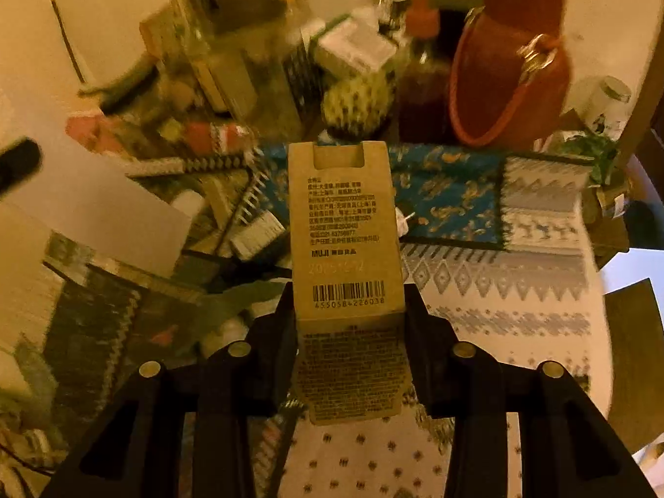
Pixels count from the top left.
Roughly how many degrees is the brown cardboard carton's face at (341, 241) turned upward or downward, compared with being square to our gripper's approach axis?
up by 28°
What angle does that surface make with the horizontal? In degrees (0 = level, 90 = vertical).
25°
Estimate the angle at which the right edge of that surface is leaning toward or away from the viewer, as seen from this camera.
away by 1°
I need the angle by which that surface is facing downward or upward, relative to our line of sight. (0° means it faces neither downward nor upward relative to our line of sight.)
up by 9°
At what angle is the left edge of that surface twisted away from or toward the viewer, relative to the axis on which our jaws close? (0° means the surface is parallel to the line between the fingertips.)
toward by 2°
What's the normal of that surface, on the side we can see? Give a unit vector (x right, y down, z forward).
(-0.01, -0.13, -0.99)
